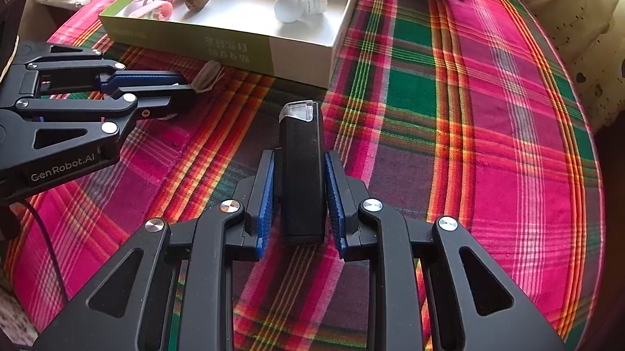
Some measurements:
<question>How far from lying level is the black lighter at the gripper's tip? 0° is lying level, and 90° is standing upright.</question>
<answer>5°</answer>
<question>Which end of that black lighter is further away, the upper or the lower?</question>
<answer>upper</answer>
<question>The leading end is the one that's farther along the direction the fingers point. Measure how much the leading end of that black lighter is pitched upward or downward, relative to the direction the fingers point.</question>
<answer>41° up</answer>
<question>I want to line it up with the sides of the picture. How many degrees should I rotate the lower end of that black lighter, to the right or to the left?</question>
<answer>turn it 1° left</answer>
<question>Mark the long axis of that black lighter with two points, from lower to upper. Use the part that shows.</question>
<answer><303, 244> and <300, 101></answer>
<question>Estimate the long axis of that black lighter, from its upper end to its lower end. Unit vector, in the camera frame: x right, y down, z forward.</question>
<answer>x=0.04, y=0.96, z=-0.27</answer>
